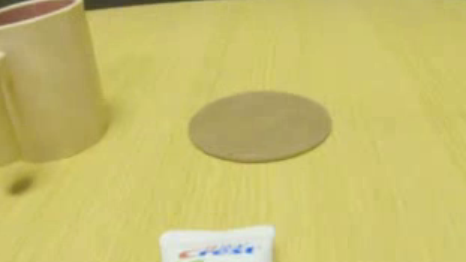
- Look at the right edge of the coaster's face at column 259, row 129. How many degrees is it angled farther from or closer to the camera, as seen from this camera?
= closer by 5°
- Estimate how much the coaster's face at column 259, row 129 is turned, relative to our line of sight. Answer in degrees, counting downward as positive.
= -59
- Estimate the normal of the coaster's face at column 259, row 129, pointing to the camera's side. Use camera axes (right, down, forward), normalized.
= (-0.07, -0.86, -0.51)
